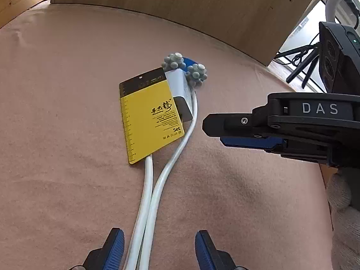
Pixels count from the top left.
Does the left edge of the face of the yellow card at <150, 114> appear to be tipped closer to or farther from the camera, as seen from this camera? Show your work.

Normal (right, down, forward): x=-0.26, y=-0.47, z=-0.85
Result: Farther from the camera.

